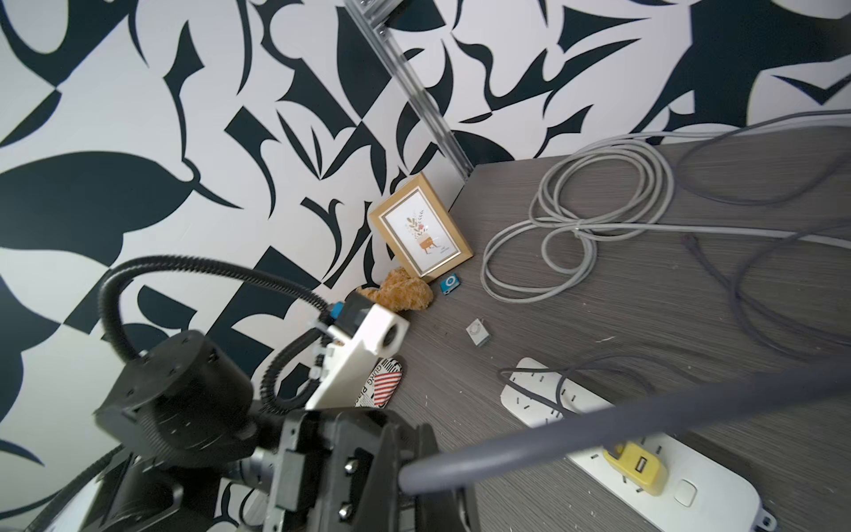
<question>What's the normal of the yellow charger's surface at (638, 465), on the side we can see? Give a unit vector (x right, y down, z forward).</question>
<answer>[-0.54, -0.54, -0.64]</answer>
